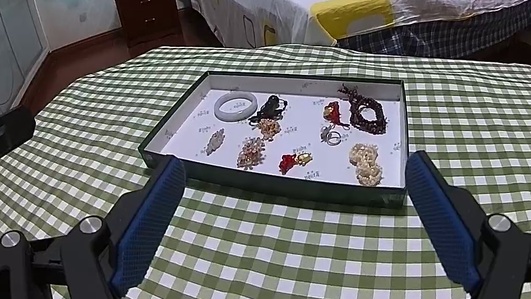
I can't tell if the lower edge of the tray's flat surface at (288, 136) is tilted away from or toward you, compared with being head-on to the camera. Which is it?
toward
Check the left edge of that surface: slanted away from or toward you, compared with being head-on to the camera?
away
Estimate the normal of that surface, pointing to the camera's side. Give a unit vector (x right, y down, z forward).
[-0.15, -0.72, -0.68]
